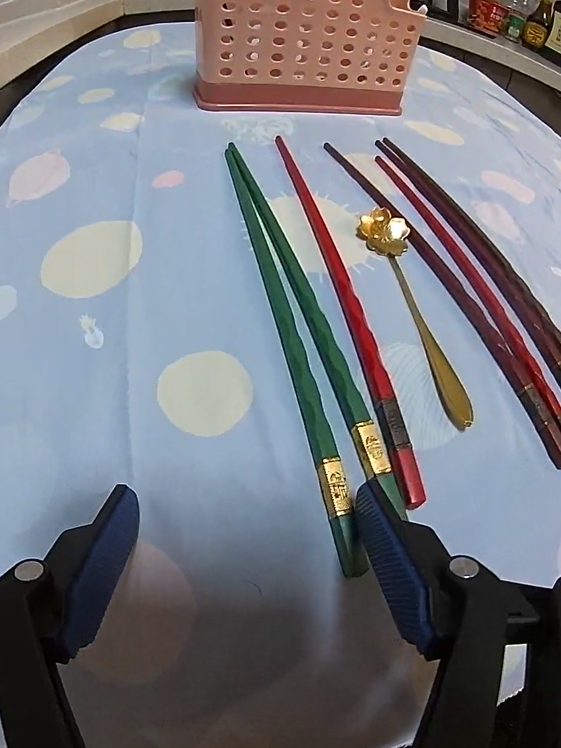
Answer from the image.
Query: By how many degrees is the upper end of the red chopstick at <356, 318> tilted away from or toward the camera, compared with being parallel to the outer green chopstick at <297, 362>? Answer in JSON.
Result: {"direction": "away", "degrees": 1}
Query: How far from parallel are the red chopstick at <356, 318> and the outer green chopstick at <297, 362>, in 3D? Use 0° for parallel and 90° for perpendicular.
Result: 2°.
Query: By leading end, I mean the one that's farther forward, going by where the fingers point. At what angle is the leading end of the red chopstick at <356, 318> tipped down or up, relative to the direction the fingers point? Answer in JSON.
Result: {"direction": "up", "degrees": 45}
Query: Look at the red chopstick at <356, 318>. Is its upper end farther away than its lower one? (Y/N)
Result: Y
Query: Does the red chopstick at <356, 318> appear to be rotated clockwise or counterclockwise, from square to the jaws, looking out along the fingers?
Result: Counterclockwise.
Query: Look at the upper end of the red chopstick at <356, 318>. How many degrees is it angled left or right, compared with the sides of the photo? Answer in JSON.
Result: {"direction": "left", "degrees": 21}
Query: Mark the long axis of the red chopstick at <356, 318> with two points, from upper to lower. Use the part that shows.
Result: <276, 137> and <416, 507>
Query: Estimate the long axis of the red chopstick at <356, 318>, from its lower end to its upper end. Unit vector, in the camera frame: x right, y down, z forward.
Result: x=-0.19, y=-0.85, z=0.48
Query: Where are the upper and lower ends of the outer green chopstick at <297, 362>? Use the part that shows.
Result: <226, 151> and <357, 576>
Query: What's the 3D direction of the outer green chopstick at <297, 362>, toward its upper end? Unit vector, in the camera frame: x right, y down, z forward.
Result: x=-0.23, y=-0.85, z=0.48
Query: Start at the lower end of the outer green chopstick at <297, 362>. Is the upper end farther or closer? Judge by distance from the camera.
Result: Farther.
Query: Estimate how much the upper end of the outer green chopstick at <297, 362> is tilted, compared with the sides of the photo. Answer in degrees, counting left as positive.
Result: 17
